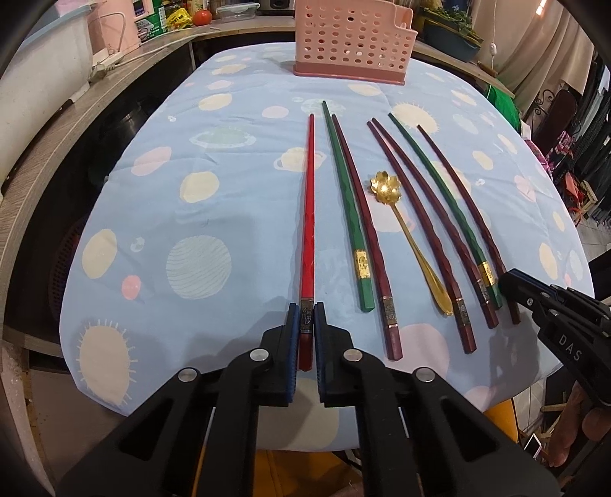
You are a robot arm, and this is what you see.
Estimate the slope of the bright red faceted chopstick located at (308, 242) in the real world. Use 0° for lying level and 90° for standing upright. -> 3°
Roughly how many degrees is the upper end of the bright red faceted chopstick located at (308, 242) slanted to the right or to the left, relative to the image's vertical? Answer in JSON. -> {"direction": "right", "degrees": 2}
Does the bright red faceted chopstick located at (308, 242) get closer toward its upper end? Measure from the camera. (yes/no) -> no
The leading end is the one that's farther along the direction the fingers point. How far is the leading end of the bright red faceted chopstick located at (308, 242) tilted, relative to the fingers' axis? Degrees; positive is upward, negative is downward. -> 45
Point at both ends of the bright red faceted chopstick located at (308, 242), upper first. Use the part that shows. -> (312, 114) and (305, 371)
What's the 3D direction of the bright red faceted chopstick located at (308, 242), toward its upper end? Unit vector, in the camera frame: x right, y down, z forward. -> [0.03, -0.87, 0.49]
